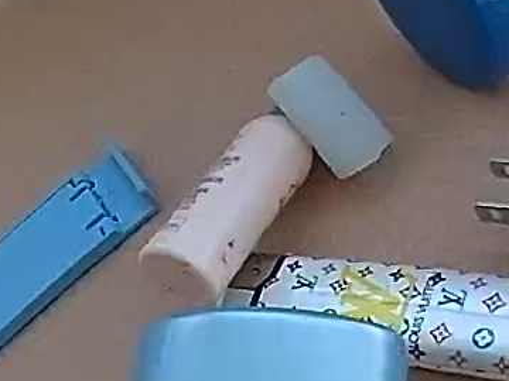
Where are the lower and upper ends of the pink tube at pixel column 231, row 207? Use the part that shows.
column 168, row 289 and column 295, row 126
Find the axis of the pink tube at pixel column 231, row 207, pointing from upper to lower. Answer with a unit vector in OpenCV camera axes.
x=-0.48, y=0.64, z=-0.60
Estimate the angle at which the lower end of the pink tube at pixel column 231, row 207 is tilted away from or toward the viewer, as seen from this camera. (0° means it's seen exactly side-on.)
Toward by 36 deg
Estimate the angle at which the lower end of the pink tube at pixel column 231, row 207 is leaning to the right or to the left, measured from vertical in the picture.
Left by 38 deg
